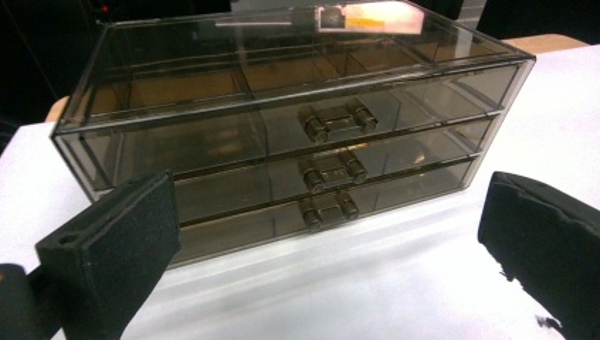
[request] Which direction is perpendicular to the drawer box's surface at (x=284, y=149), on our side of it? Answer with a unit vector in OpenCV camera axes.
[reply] (0.29, 0.62, -0.73)
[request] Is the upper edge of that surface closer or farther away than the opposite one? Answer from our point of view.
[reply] closer
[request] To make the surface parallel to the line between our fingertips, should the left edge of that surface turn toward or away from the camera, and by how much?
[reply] turn it away from the camera by 17 degrees
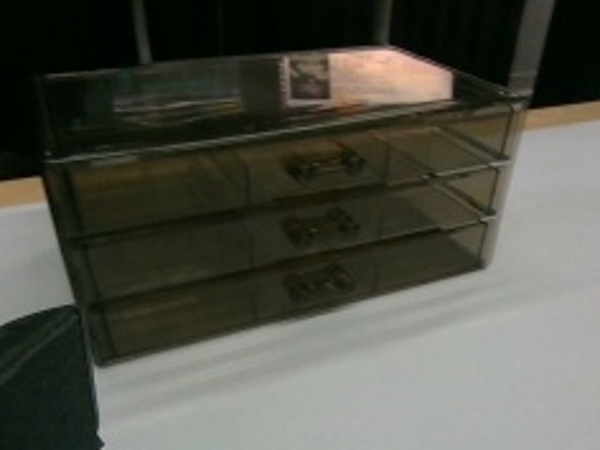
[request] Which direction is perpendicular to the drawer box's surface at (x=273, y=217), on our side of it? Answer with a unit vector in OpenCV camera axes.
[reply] (0.37, 0.41, -0.84)
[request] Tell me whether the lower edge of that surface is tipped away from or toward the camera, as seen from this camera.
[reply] away
